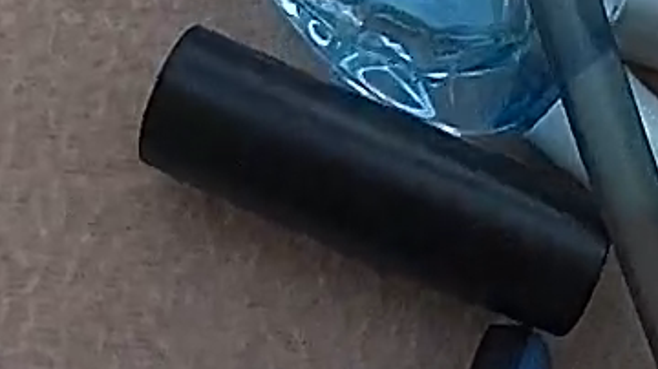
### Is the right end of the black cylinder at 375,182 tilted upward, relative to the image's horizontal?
No

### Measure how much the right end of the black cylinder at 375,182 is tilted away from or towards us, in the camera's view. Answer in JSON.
{"direction": "towards", "degrees": 2}

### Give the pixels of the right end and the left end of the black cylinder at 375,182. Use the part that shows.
602,268 and 152,88

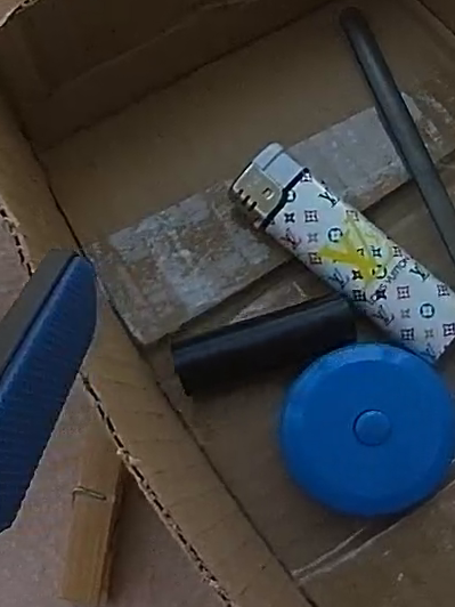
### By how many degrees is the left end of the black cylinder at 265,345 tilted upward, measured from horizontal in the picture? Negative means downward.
-18

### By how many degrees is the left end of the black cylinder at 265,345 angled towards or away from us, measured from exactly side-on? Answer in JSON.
{"direction": "towards", "degrees": 3}

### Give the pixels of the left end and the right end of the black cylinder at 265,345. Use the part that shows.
174,372 and 356,314

